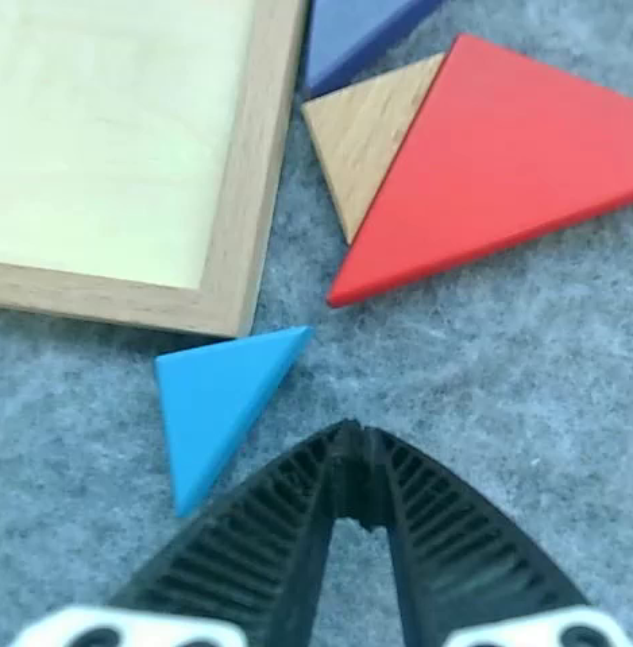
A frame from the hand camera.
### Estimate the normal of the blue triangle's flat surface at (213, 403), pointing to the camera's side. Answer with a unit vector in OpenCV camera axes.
x=-0.21, y=-0.14, z=-0.97

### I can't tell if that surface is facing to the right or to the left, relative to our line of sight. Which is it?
To the left

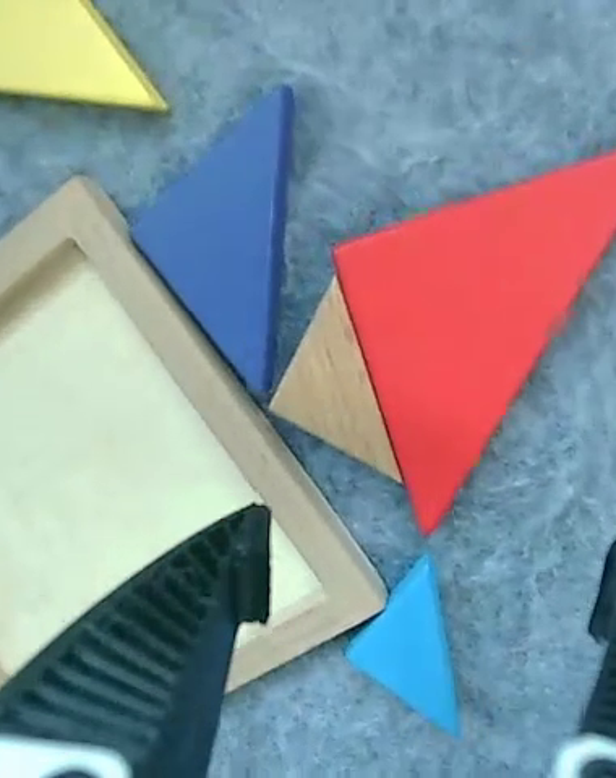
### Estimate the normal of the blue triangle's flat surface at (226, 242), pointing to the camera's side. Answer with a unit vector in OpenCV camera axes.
x=-0.23, y=0.25, z=-0.94

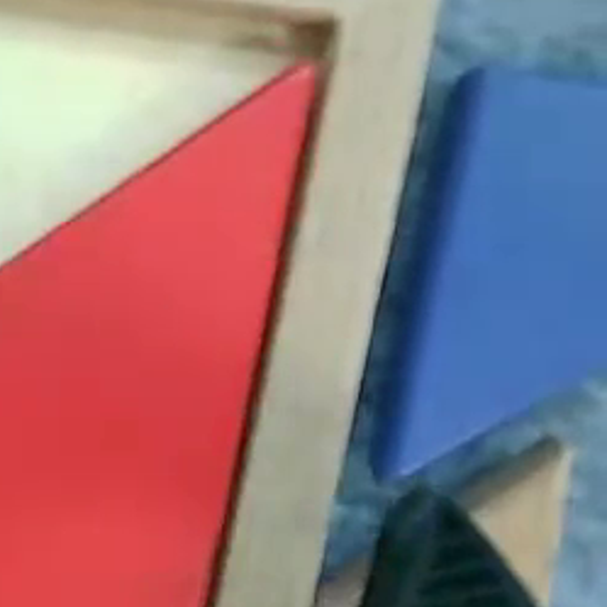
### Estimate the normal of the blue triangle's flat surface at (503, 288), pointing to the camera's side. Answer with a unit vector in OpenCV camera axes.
x=0.20, y=0.08, z=-0.98

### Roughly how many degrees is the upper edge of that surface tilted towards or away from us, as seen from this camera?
4° towards us

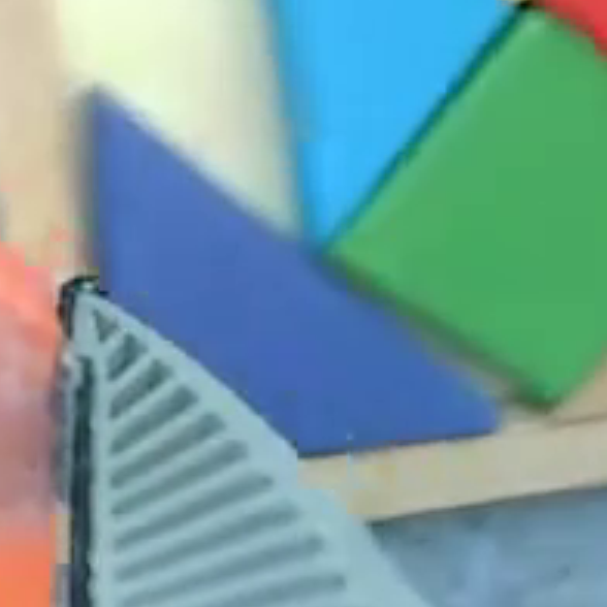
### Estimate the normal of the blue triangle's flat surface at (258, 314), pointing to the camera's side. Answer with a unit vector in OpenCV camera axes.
x=0.23, y=0.40, z=-0.89

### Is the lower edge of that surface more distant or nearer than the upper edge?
More distant

